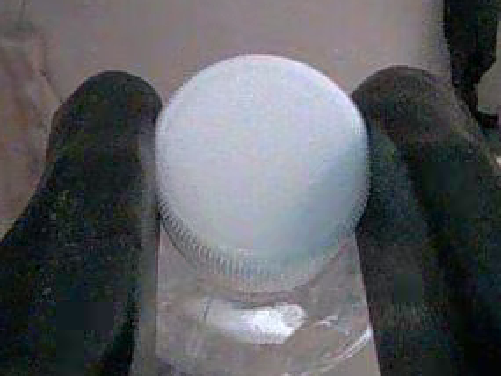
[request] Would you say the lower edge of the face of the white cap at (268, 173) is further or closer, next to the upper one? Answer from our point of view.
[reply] Closer
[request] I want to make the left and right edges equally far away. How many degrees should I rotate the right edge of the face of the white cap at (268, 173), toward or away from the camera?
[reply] Turn it 6° toward the camera
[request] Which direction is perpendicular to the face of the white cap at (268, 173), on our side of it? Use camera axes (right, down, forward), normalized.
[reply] (0.08, -0.19, -0.98)
